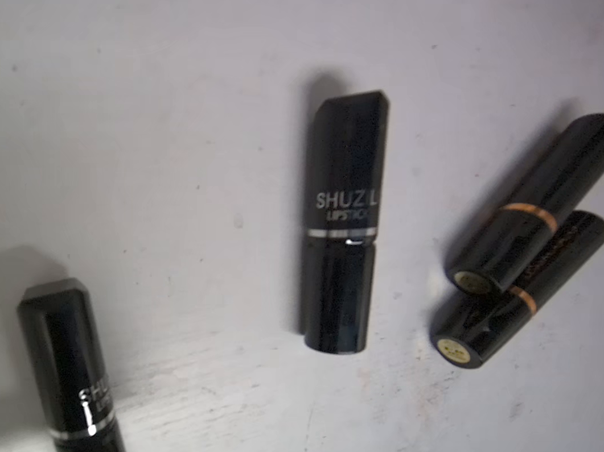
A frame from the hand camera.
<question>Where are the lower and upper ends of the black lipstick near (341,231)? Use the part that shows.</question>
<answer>(333,353) and (351,95)</answer>
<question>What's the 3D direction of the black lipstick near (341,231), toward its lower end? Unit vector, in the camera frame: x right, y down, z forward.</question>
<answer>[0.01, 0.99, 0.10]</answer>
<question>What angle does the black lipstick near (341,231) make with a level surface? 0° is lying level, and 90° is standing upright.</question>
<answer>0°</answer>
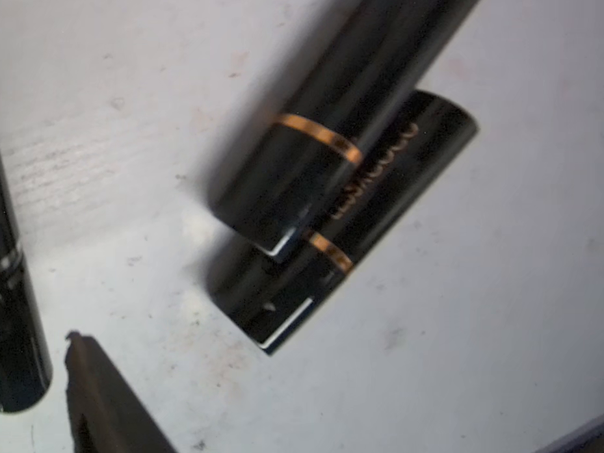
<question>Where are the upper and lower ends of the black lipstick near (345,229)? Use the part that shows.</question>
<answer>(461,107) and (246,333)</answer>
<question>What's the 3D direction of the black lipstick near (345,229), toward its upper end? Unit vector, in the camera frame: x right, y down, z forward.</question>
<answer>[0.63, -0.76, 0.17]</answer>
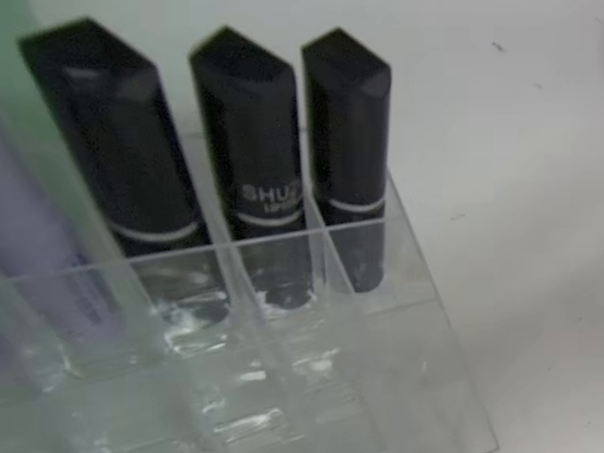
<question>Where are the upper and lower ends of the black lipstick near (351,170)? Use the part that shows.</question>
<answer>(345,30) and (356,291)</answer>
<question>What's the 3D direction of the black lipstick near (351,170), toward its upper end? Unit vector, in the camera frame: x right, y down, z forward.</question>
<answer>[-0.01, -0.75, -0.66]</answer>
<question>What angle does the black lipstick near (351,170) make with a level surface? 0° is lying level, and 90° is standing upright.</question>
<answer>81°</answer>
